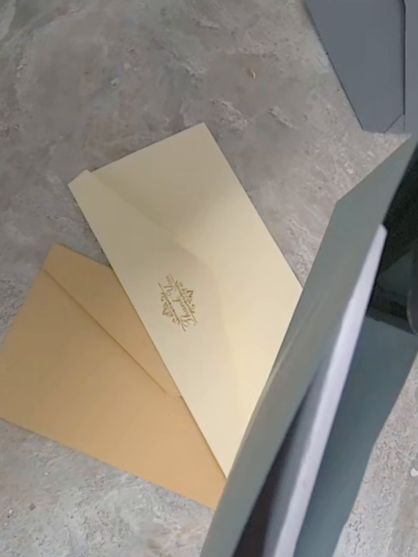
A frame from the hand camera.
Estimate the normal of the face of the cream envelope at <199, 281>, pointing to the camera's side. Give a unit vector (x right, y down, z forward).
[0.12, -0.30, -0.95]

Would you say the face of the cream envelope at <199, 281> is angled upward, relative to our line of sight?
yes

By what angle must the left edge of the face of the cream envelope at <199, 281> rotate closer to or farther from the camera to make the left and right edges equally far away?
turn it 6 deg farther from the camera

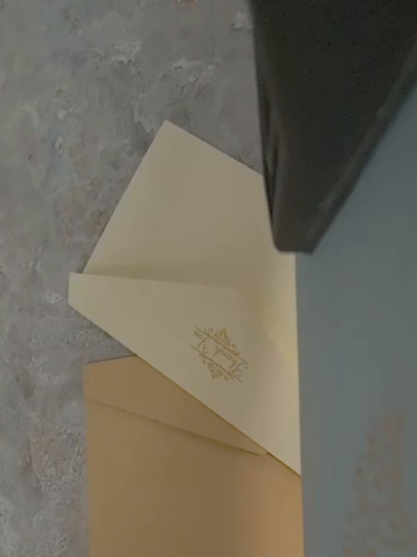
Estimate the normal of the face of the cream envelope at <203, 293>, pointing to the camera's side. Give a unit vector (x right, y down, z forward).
[-0.42, -0.37, -0.82]

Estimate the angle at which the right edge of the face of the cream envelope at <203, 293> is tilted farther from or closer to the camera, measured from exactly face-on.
28 deg closer

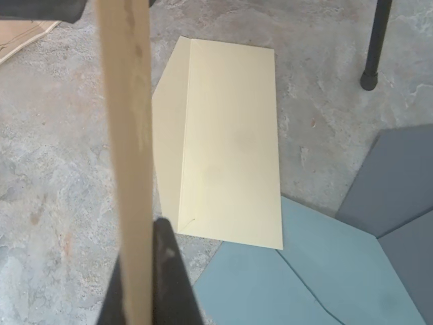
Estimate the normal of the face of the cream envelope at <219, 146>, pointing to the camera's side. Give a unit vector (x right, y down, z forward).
[0.25, -0.16, -0.96]

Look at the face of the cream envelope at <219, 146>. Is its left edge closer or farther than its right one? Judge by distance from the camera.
closer

